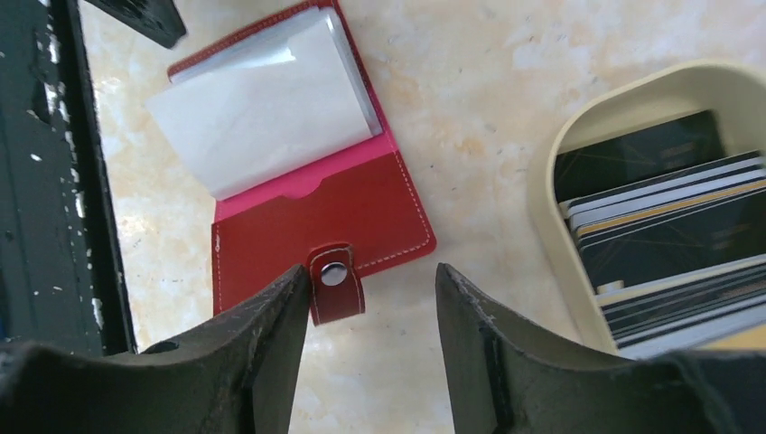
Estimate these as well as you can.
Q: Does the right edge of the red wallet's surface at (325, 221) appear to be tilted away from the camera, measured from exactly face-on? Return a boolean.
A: False
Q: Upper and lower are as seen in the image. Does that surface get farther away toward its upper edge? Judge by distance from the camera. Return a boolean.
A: True
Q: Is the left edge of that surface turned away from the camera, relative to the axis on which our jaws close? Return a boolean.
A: True
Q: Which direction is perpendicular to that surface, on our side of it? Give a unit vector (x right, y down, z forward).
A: (-0.29, -0.52, -0.81)
